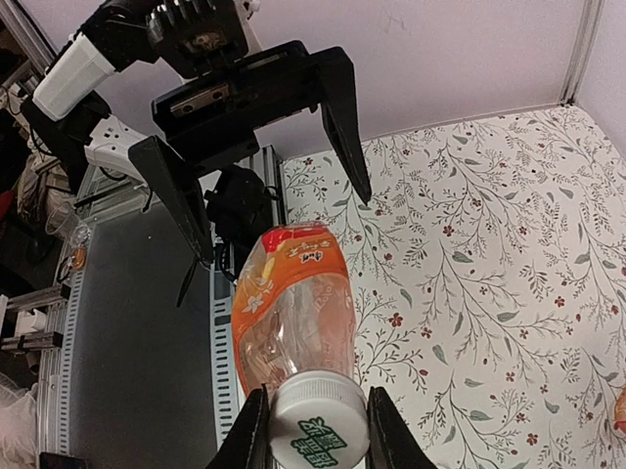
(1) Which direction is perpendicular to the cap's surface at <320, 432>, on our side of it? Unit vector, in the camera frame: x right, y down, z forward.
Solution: [0.00, -0.03, -1.00]
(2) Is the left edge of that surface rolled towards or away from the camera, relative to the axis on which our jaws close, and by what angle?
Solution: towards by 1°
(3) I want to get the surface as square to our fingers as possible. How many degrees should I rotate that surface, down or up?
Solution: turn it down by 27°
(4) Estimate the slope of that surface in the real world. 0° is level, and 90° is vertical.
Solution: 32°
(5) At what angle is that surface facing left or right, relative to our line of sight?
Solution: right by 1°
